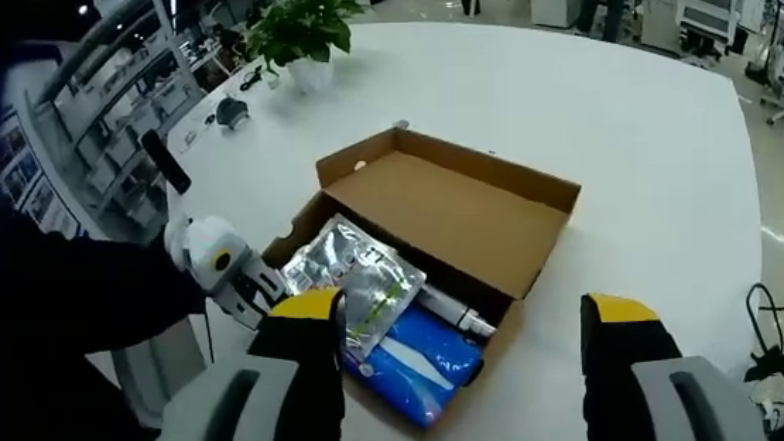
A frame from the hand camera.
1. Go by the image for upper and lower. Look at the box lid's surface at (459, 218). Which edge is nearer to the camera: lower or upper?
The lower edge.
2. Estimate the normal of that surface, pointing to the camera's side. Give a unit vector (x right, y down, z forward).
x=-0.08, y=-0.78, z=-0.62
